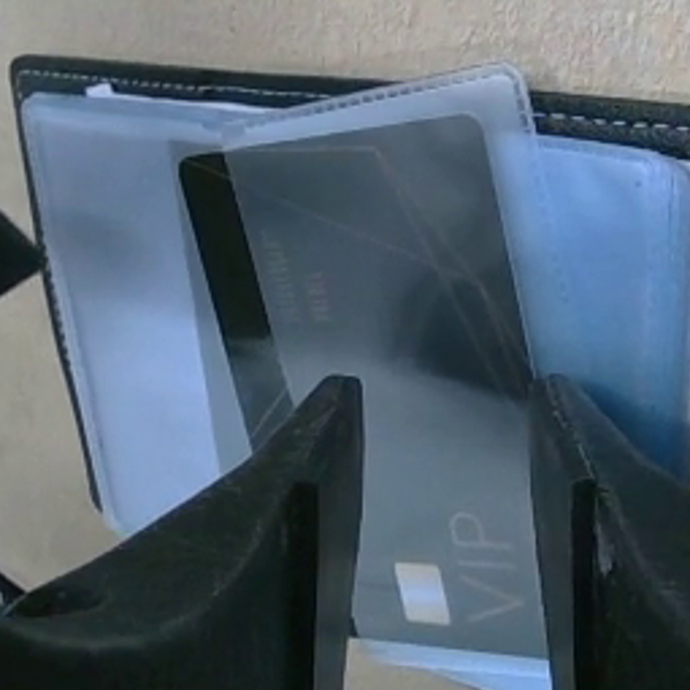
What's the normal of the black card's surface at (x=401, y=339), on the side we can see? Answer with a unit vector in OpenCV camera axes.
(-0.60, 0.34, -0.72)
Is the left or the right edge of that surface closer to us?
The right edge
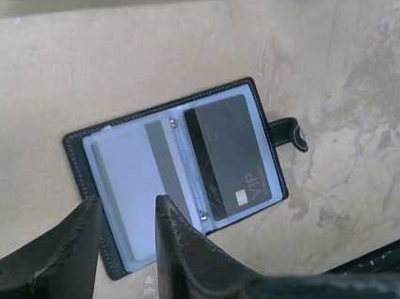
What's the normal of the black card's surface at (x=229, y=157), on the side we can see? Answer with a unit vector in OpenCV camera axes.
(0.46, -0.03, -0.89)
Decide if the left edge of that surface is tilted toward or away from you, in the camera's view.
Toward
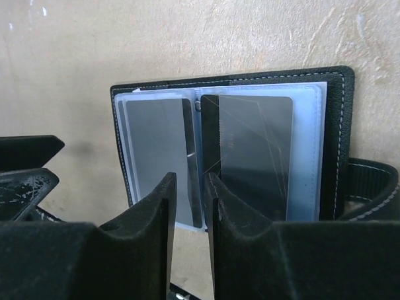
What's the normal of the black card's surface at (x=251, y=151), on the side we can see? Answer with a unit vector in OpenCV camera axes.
(-0.61, 0.24, -0.75)
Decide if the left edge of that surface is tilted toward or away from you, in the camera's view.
Away
